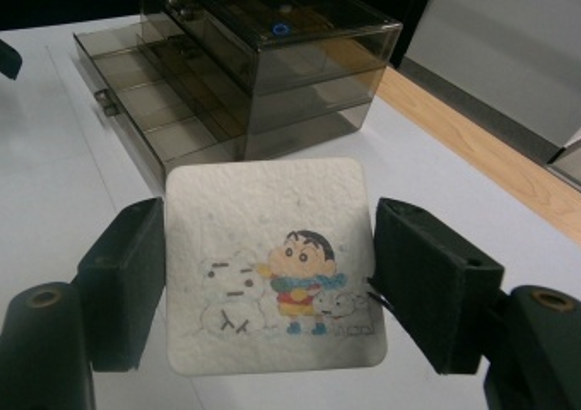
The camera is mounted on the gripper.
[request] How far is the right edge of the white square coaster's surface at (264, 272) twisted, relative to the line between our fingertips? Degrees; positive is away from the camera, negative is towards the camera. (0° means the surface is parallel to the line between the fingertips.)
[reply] -2
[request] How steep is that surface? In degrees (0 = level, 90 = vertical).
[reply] 29°
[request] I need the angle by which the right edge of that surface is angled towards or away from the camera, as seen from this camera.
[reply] 3° away
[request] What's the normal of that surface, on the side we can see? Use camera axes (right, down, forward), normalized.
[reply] (0.12, -0.21, -0.97)
